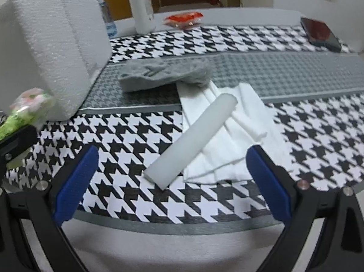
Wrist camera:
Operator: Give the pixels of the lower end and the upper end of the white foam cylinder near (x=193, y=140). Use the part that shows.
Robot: (x=151, y=184) and (x=232, y=94)
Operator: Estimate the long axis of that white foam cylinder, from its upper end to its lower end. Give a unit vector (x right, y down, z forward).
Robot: [-0.65, 0.69, -0.32]
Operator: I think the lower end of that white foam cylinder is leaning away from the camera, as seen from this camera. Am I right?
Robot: No
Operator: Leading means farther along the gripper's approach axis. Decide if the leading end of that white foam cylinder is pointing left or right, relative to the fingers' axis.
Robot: Right
